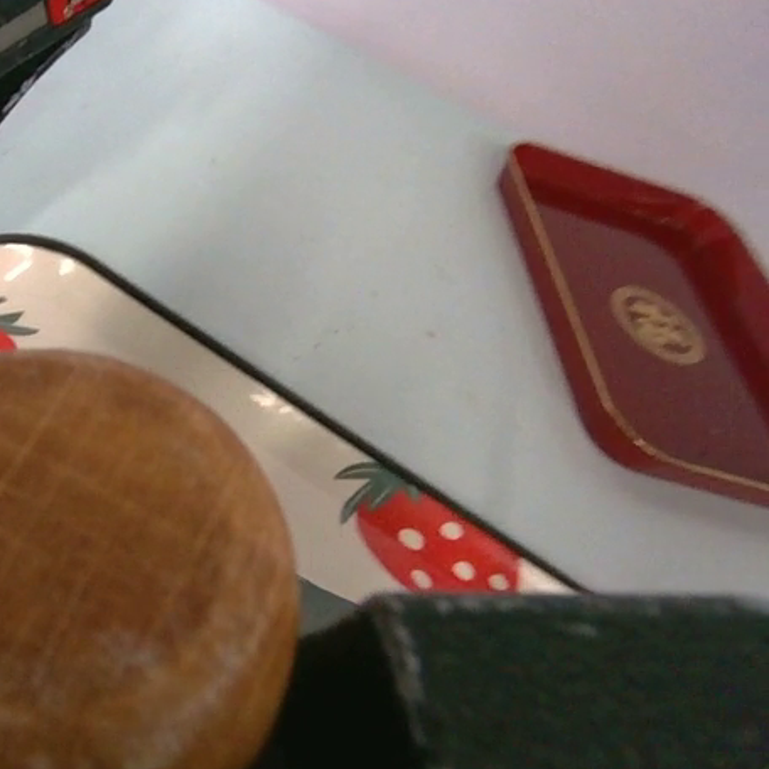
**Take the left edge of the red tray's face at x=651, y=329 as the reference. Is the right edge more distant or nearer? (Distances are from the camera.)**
more distant

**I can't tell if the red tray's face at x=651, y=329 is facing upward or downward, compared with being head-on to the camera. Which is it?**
up

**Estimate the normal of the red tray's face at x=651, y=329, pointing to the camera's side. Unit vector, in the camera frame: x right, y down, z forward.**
(0.55, -0.55, -0.63)

